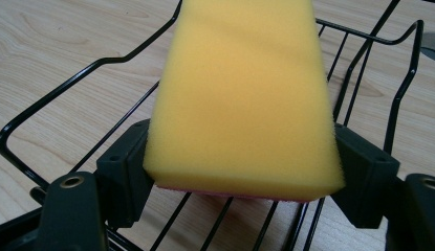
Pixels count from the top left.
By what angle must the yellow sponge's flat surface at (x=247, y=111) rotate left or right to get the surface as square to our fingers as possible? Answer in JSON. {"turn": "none", "degrees": 0}
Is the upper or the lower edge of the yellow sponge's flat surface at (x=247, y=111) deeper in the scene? Upper
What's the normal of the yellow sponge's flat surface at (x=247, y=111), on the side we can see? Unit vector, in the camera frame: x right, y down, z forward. (0.02, -0.41, -0.91)
